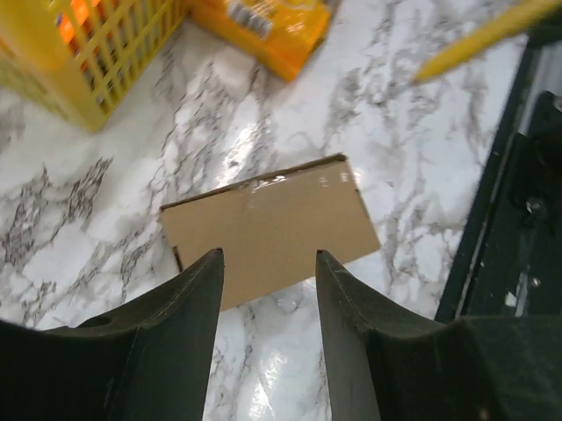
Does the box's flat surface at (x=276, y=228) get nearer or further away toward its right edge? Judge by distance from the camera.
Further away
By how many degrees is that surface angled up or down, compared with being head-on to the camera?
Up by 11°
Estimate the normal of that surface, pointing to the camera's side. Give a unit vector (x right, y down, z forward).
x=0.24, y=-0.24, z=-0.94
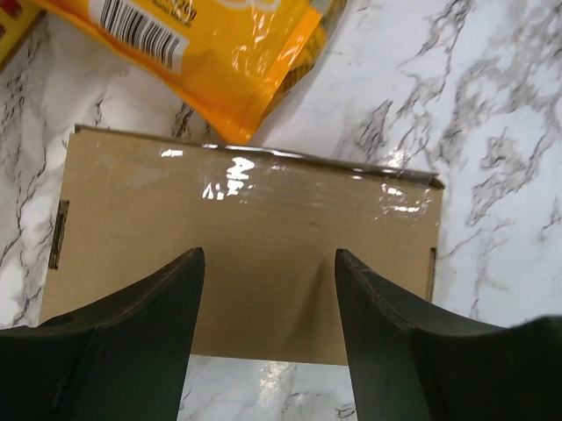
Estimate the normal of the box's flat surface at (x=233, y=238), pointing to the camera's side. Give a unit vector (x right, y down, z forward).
x=0.14, y=-0.06, z=-0.99
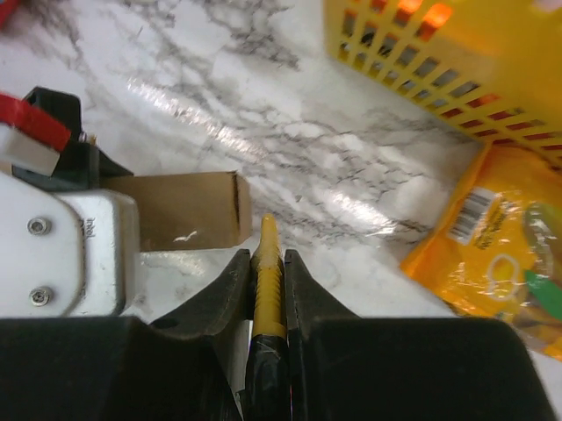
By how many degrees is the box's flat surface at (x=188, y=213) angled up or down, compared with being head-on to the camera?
Up by 2°
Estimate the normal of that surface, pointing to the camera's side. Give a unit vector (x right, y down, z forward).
x=0.02, y=-0.04, z=-1.00
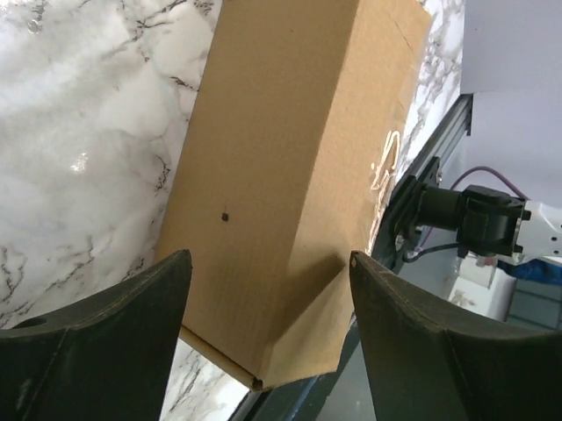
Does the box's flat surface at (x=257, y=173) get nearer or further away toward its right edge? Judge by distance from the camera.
Nearer
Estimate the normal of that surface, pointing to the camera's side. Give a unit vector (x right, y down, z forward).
x=-0.62, y=-0.19, z=-0.76
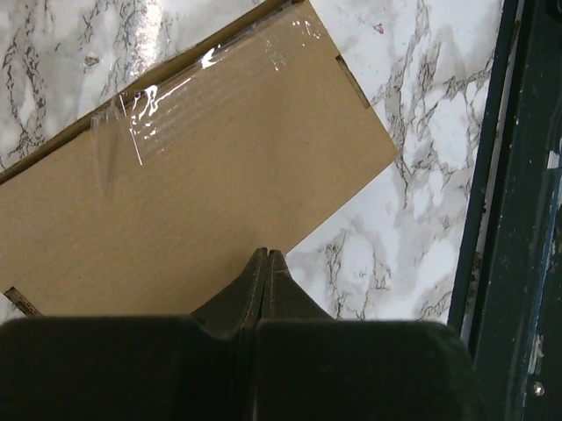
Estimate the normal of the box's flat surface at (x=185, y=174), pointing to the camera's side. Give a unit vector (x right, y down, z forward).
x=0.32, y=0.03, z=-0.95
